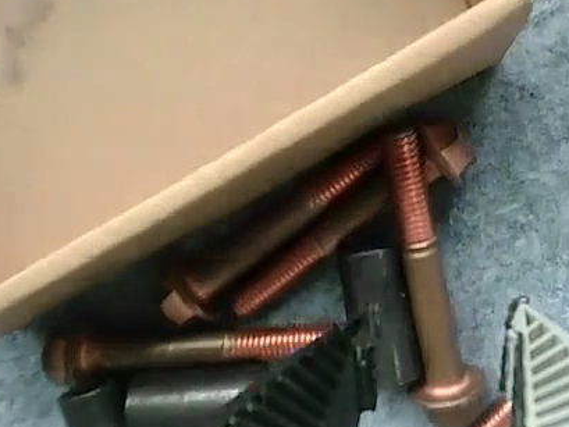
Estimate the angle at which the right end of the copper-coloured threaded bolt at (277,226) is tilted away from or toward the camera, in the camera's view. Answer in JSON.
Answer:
{"direction": "toward", "degrees": 11}
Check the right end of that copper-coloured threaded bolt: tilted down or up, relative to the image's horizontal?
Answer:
up
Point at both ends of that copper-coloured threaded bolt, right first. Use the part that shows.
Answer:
(382,144) and (165,314)
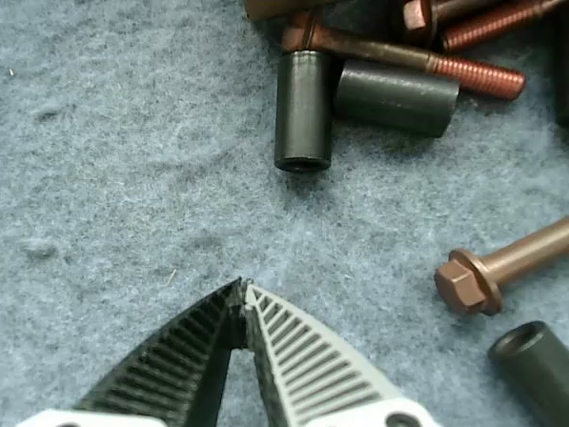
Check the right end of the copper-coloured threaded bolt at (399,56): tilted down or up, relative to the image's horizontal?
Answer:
down
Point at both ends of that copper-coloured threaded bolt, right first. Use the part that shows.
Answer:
(524,87) and (285,28)
